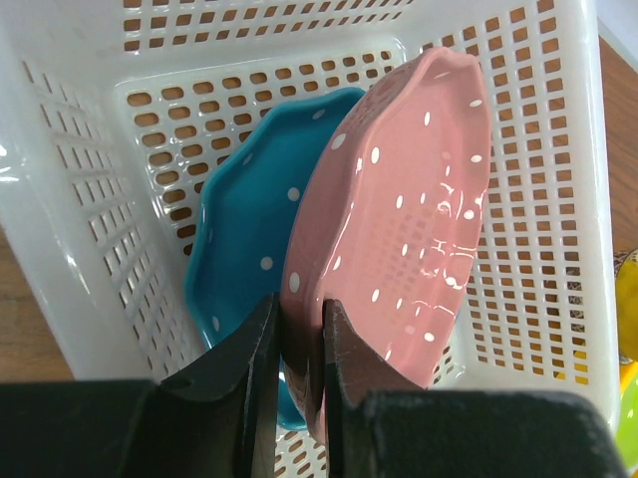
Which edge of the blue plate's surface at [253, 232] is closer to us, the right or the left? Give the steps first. Normal (right, down, forward): (0.56, 0.13, -0.82)
Result: Left.
